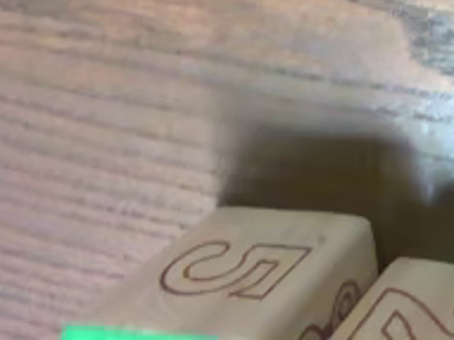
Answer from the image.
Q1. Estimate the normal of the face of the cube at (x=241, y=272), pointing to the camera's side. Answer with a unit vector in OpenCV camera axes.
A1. x=-0.16, y=-0.89, z=-0.42

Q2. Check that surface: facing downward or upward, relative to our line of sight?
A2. up

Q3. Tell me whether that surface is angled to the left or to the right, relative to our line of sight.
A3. left

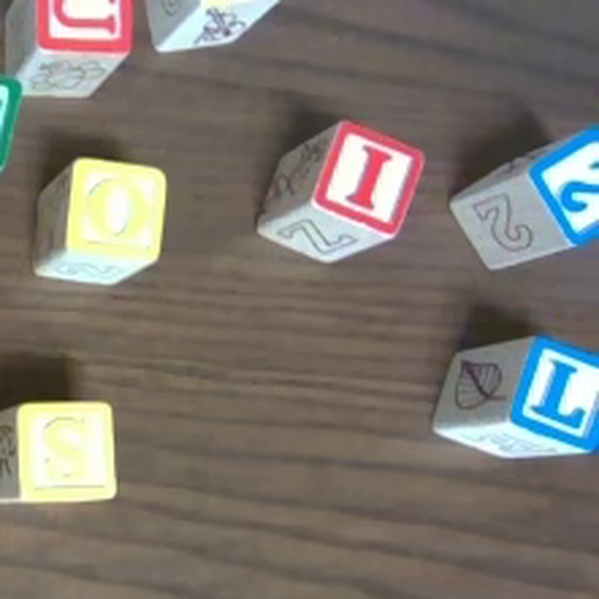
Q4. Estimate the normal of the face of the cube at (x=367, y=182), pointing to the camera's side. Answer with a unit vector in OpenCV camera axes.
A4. x=0.55, y=-0.19, z=-0.81

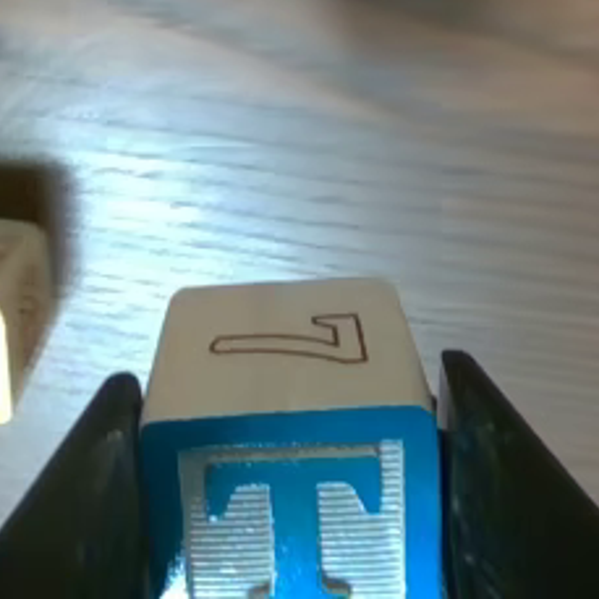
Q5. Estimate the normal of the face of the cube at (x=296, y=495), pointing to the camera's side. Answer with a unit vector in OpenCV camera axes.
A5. x=0.06, y=0.40, z=-0.91

